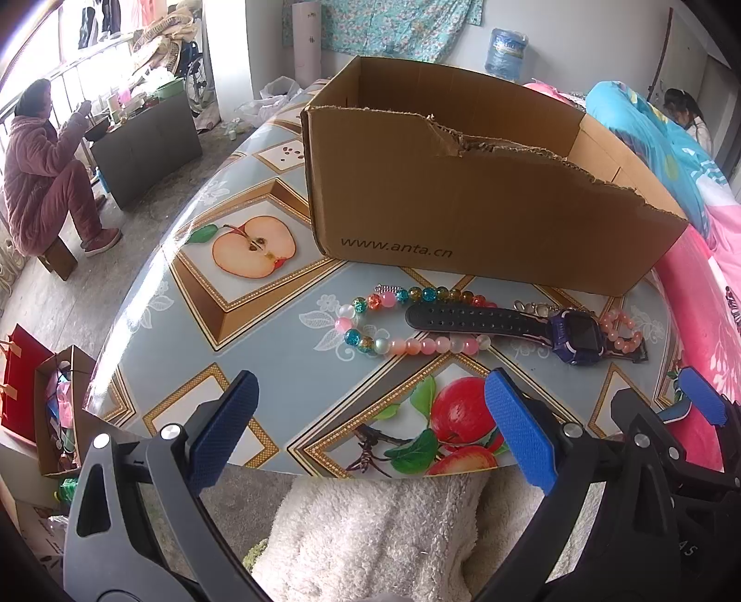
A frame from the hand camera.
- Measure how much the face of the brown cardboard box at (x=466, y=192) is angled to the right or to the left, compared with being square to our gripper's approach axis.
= to the left by 7°
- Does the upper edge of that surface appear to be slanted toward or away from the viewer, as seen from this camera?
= toward the viewer
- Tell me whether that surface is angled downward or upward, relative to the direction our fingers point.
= downward
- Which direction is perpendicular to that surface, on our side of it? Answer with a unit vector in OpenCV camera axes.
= [-0.10, 0.85, -0.51]
